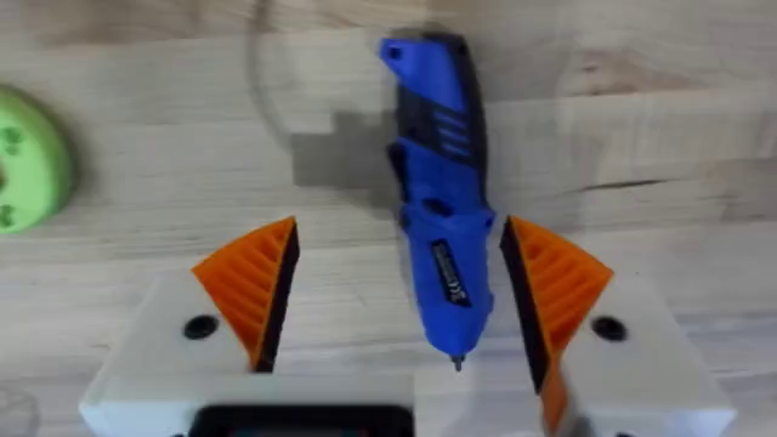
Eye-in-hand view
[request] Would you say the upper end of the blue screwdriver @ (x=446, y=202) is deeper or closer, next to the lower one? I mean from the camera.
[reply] Closer
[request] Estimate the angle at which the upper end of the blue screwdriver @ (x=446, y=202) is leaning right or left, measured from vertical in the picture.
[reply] Left by 3 deg
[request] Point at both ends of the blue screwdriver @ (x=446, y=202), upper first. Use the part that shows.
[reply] (x=437, y=32) and (x=455, y=370)
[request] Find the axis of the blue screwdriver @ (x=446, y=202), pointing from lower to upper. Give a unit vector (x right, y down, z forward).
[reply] x=-0.10, y=-0.92, z=-0.38
